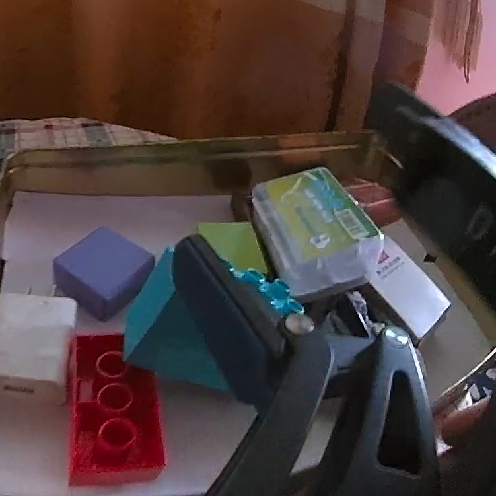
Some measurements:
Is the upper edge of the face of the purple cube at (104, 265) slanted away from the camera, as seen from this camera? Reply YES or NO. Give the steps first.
Normal (right, down, forward): [0.27, -0.69, -0.67]
Result: YES

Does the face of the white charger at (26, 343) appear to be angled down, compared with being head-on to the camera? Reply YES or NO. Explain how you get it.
Normal (right, down, forward): [0.22, -0.74, -0.63]
Result: NO

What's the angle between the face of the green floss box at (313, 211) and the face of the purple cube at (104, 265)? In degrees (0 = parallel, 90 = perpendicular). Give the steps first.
Normal (right, down, forward): [0.01, -0.77, -0.63]
Other normal: [0.27, -0.69, -0.67]
Result: 16 deg

